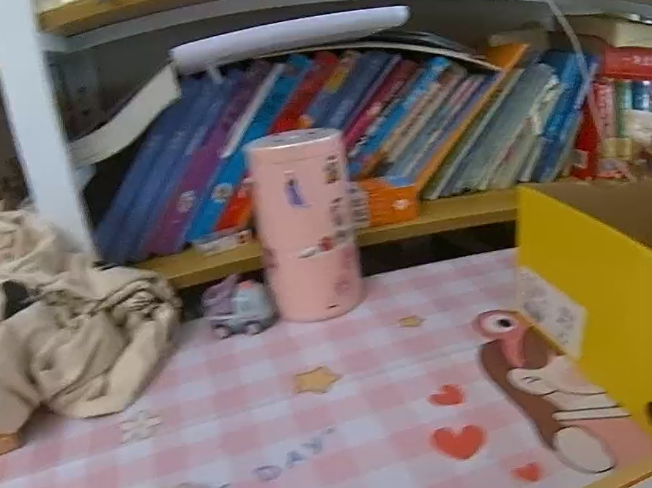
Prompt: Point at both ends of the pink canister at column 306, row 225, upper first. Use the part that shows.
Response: column 292, row 130 and column 321, row 319

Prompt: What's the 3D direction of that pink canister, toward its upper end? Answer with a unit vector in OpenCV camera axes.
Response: x=-0.13, y=-0.94, z=-0.33

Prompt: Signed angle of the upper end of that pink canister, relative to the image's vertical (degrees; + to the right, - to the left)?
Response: -8

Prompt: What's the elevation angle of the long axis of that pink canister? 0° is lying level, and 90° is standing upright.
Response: 88°

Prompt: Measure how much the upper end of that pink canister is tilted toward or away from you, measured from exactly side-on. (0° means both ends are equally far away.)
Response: 18° toward me

